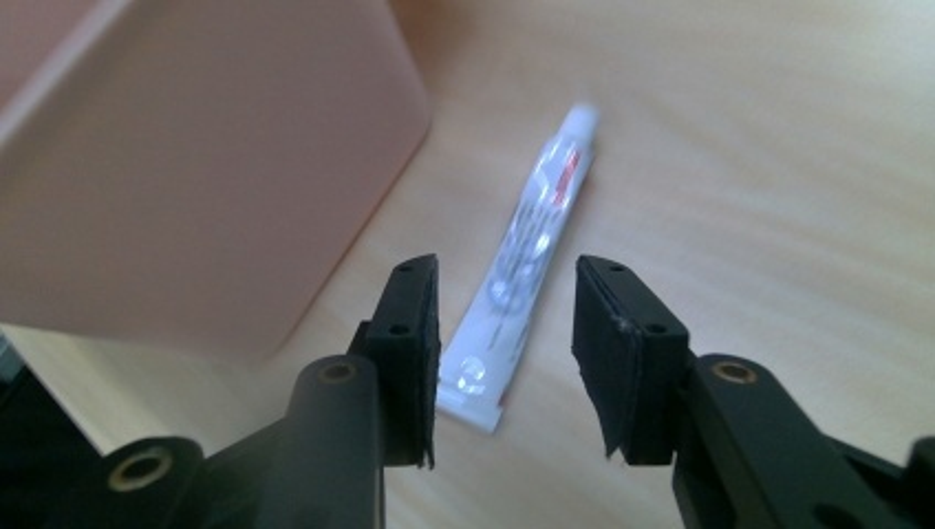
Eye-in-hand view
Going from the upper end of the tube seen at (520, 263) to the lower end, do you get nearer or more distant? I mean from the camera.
Nearer
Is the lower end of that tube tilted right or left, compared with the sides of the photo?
Left
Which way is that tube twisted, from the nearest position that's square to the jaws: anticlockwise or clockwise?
Clockwise
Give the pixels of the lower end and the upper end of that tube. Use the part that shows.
(455, 418) and (587, 103)
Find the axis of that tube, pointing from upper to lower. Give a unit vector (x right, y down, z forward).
(-0.40, 0.90, -0.16)
